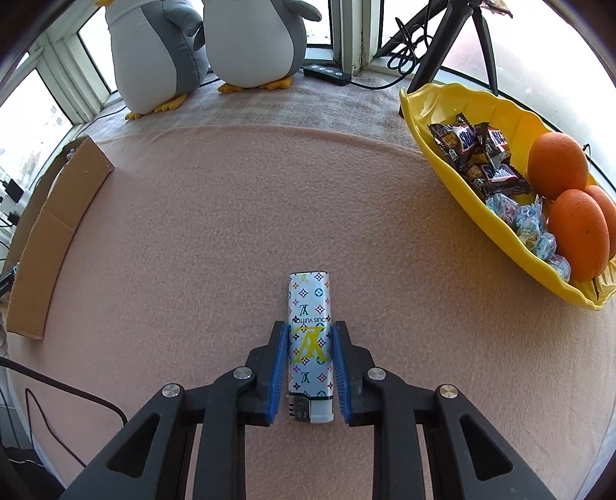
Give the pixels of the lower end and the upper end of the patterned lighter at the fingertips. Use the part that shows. (311, 423) and (309, 271)
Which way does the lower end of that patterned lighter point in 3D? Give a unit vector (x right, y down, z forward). [0.01, 0.91, -0.41]
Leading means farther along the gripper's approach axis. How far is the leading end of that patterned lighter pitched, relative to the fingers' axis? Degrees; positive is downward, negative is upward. -55
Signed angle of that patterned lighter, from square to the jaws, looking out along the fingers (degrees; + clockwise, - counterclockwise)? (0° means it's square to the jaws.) -1
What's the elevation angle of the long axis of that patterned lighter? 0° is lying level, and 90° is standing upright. 1°
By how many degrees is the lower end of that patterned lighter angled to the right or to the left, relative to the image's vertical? 1° right
